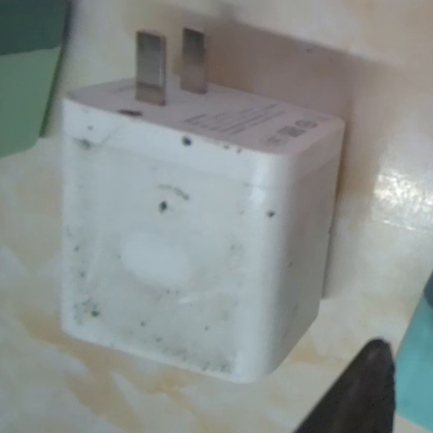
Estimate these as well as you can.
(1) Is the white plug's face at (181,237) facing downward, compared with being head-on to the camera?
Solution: Yes
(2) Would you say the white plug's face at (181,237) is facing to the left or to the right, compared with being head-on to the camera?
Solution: Left
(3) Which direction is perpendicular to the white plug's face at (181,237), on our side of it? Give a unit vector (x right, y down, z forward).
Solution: x=-0.57, y=0.38, z=-0.72
